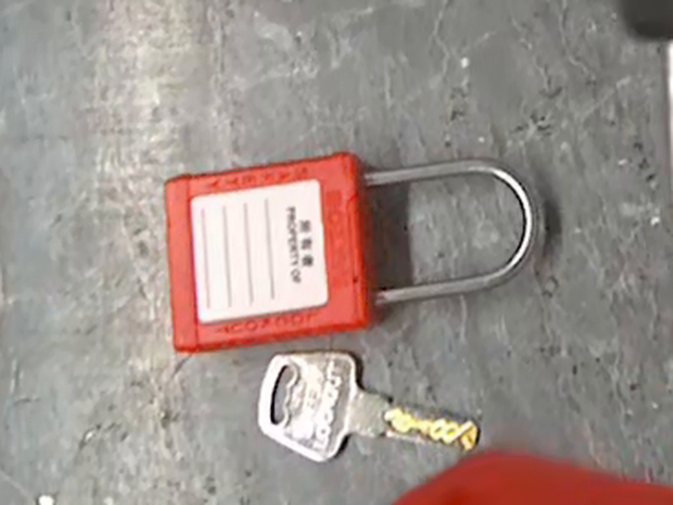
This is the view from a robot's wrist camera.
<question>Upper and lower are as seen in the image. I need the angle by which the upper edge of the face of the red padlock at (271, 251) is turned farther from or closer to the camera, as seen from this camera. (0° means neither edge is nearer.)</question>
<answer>farther from the camera by 3 degrees</answer>
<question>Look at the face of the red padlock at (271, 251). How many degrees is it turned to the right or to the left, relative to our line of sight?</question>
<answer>to the left by 15 degrees</answer>
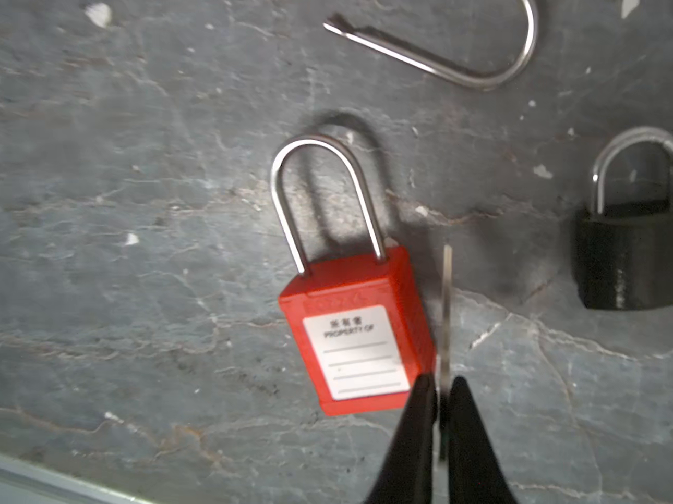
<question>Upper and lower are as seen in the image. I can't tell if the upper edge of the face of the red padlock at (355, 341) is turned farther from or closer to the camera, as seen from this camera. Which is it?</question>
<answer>closer to the camera</answer>
